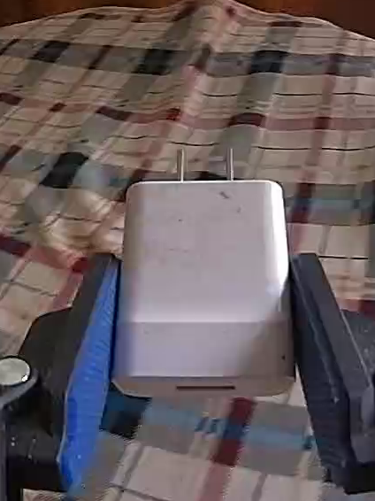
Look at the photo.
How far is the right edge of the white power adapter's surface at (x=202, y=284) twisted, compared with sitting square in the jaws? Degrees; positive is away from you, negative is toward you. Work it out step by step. Normal (right, down, forward): [-0.01, -0.44, -0.90]
Line between the fingertips: [1.00, 0.00, -0.02]
Result: 0
